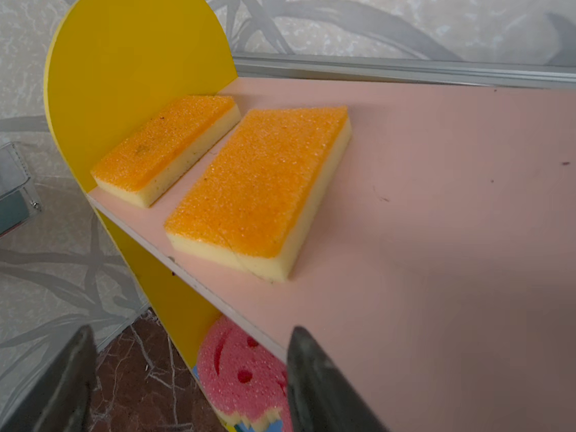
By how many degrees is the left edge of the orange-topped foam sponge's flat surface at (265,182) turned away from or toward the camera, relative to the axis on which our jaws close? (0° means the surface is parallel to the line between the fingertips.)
22° away.

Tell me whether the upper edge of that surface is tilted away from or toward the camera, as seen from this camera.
Away.

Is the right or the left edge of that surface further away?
Left.

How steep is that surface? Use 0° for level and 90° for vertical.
2°.

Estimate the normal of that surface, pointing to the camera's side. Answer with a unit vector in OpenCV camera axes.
x=-0.21, y=-0.71, z=-0.68

